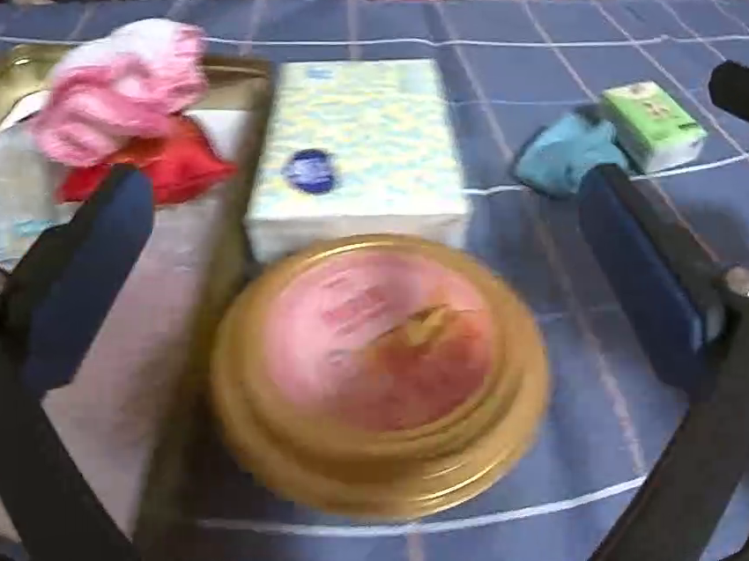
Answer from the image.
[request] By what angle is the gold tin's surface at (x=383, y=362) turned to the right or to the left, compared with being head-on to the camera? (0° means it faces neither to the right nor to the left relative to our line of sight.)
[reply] right by 2 degrees
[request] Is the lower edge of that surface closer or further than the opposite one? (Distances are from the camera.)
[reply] closer
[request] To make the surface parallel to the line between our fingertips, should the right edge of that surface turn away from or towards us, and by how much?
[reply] 0 degrees
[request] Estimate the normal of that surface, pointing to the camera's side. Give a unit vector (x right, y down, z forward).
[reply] (0.02, -0.61, -0.80)
